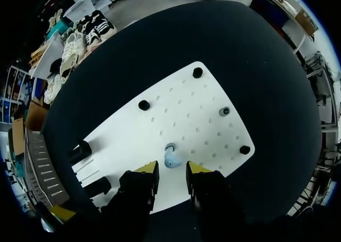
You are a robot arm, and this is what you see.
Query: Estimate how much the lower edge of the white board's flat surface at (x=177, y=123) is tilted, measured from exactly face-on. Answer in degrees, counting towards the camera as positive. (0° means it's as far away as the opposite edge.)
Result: 3
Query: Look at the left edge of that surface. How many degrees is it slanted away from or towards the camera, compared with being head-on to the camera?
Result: Away by 1 degree.
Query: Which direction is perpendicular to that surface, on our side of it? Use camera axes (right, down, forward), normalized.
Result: (-0.07, -0.07, -0.99)
